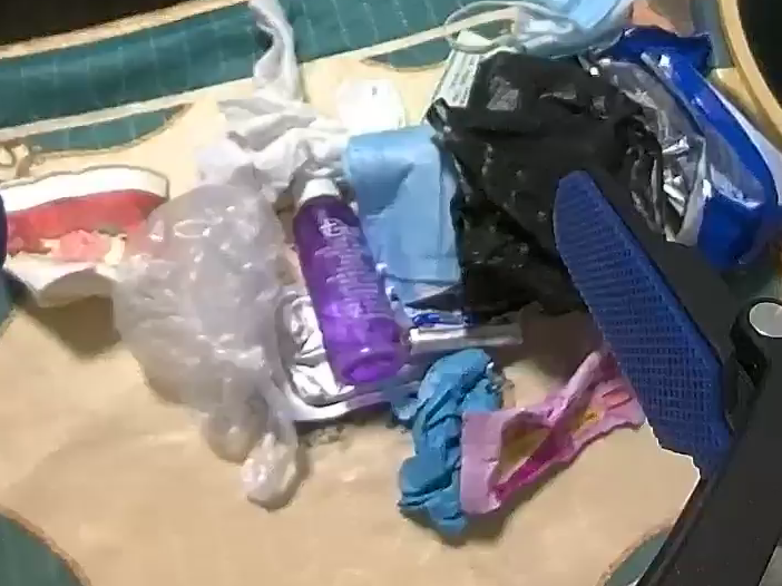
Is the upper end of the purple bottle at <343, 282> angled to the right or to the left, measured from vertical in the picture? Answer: to the left
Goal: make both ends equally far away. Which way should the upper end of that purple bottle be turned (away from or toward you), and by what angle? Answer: turn it toward me by 23 deg
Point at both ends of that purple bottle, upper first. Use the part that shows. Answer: <310, 179> and <376, 384>
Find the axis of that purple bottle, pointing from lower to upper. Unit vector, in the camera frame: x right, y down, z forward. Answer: x=-0.32, y=-0.88, z=0.34
